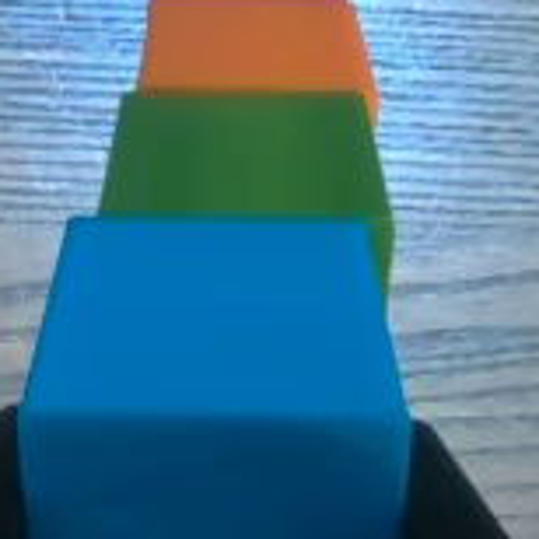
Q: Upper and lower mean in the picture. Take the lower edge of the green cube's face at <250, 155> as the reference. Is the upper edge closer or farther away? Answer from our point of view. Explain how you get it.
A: Normal (right, down, forward): [0.03, -0.72, -0.70]
Result: Farther away
